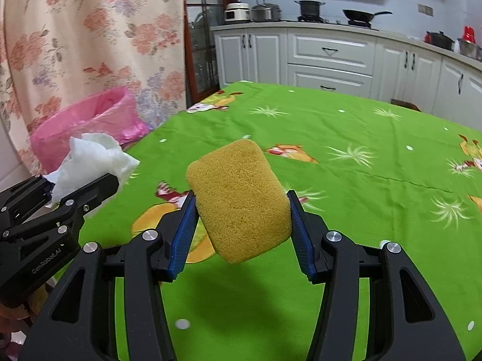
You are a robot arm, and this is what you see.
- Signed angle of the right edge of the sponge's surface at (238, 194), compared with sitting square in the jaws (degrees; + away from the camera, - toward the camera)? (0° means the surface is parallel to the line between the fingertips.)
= -5
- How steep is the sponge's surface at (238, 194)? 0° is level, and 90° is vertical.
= 24°
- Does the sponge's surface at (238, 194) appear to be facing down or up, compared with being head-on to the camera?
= up
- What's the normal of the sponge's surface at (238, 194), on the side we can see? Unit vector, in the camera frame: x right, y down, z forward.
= [-0.09, -0.39, -0.92]
